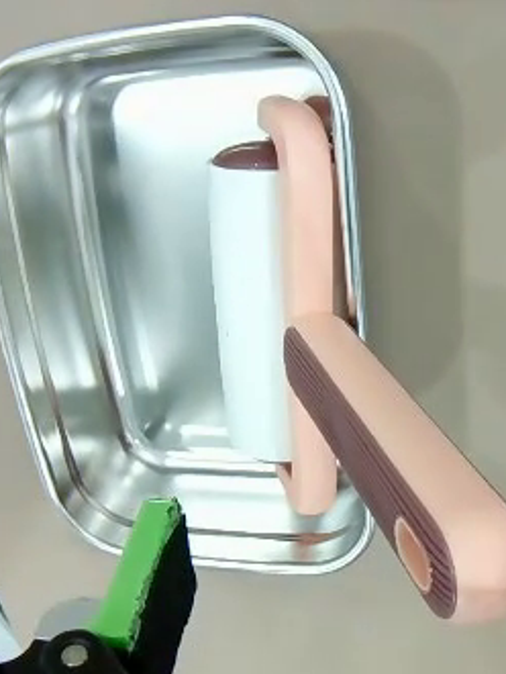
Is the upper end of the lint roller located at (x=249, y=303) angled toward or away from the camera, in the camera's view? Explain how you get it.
Ends: upper (x=243, y=142); lower (x=260, y=463)
Axis, lower to upper (right, down, forward): (-0.05, -0.92, -0.38)
Result: Toward
